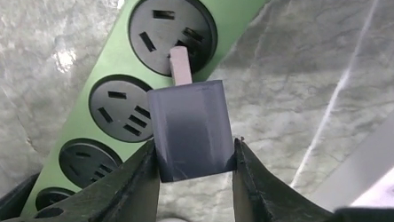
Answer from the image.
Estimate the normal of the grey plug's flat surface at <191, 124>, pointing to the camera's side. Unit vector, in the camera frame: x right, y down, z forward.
(-0.01, -0.13, -0.99)
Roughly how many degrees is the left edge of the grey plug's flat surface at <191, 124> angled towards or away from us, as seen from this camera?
2 deg away
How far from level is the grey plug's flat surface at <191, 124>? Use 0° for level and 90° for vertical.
42 deg
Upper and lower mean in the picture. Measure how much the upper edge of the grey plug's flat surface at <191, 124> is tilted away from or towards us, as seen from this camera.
5 deg away
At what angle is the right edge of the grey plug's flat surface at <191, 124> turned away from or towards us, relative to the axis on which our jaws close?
2 deg away
